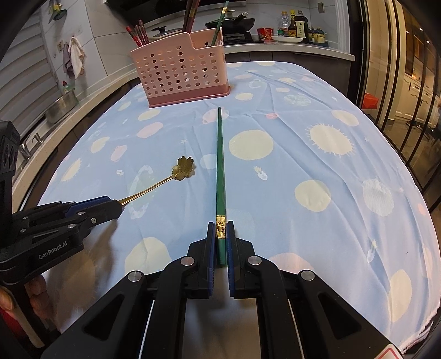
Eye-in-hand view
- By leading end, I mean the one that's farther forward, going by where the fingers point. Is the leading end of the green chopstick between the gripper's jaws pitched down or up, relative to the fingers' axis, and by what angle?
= Up by 34°
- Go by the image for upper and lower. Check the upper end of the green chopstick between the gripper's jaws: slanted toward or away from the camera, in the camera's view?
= Away from the camera
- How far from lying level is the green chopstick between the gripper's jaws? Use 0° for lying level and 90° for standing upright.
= 2°
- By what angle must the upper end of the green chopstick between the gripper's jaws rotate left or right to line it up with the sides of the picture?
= Turn it right by 1°
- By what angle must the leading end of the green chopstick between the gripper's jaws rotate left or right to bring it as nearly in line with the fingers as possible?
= Turn it right by 1°
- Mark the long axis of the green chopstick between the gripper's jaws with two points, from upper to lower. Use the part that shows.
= (219, 107) and (221, 266)
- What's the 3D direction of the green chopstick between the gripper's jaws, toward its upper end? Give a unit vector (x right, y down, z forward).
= x=-0.01, y=-0.73, z=0.68
